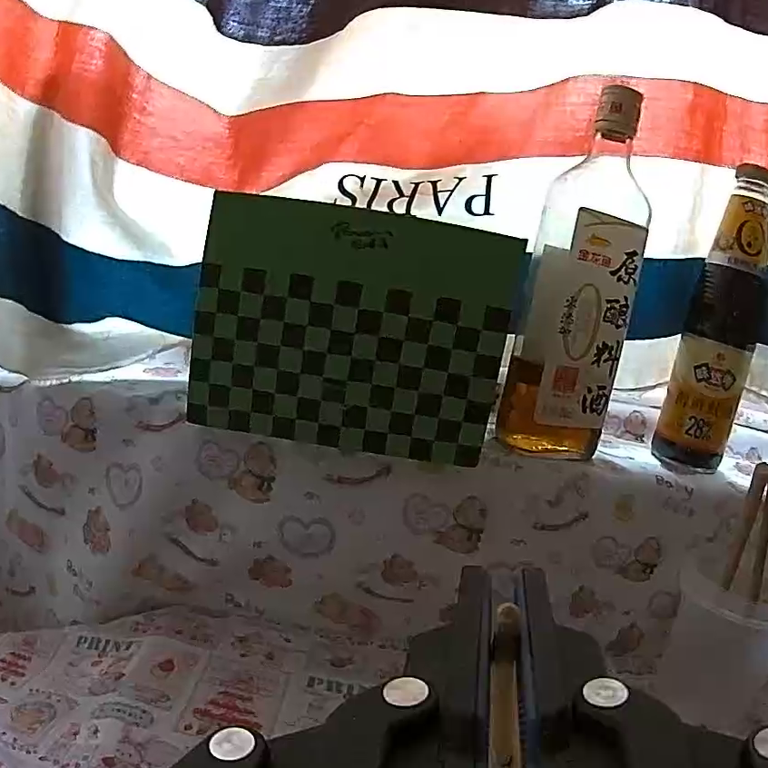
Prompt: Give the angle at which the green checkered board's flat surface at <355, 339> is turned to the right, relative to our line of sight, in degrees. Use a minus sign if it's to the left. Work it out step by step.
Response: Normal (right, down, forward): [-0.04, 0.24, -0.97]
Result: -5

